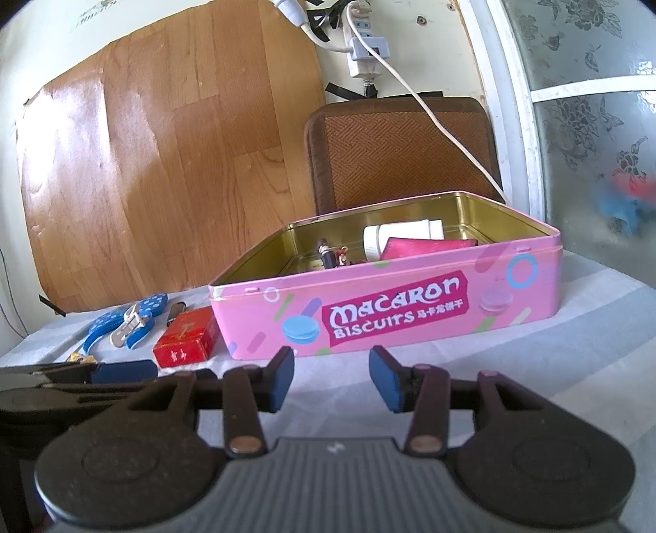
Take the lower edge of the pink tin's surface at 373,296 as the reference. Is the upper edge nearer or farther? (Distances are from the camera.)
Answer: Nearer.
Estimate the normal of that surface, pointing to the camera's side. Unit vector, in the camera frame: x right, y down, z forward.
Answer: [-0.13, 0.32, -0.94]
